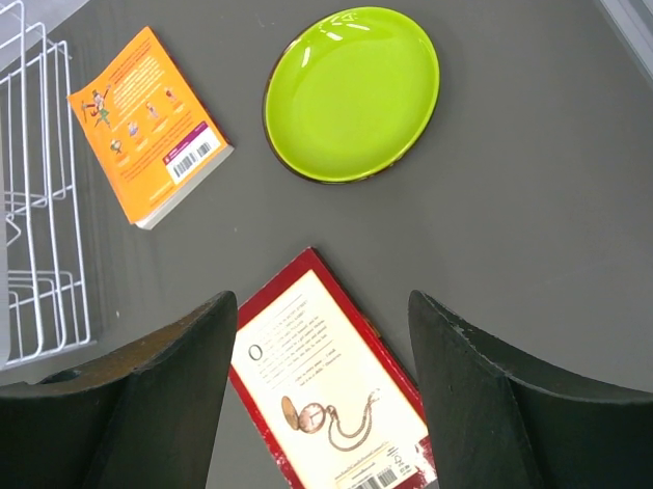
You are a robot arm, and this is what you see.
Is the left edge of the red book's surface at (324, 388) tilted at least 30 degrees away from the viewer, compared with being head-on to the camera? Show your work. Normal (right, down, forward): [-0.35, -0.13, -0.93]
Result: no
